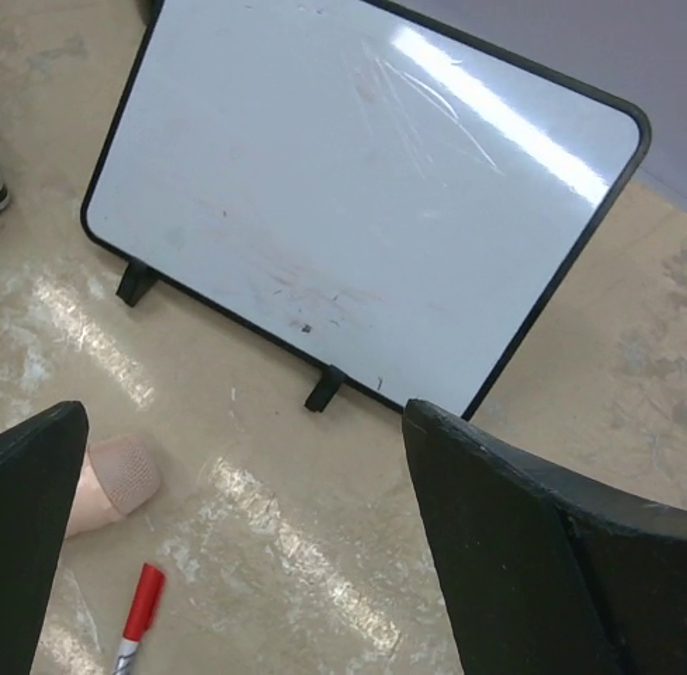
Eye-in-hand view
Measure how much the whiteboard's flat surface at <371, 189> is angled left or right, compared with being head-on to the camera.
Left by 5°.
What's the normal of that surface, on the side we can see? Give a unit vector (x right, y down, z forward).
[-0.13, 0.18, -0.98]
